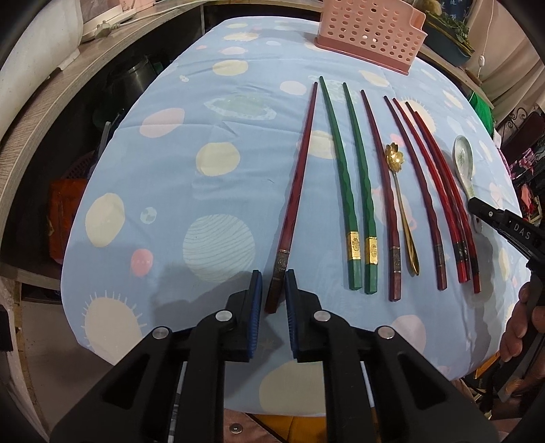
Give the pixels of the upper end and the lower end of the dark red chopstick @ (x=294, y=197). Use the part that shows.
(x=315, y=82) and (x=269, y=313)
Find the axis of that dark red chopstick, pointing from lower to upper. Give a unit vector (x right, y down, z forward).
(0.22, -0.91, 0.36)
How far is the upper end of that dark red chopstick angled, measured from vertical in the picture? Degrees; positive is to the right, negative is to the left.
11
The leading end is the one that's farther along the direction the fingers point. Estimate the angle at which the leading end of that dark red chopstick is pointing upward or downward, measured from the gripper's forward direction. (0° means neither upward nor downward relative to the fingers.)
Up by 53°
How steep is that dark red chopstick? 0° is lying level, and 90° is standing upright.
0°
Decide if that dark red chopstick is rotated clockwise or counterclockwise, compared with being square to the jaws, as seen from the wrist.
CW
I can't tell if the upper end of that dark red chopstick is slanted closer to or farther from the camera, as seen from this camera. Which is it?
Farther
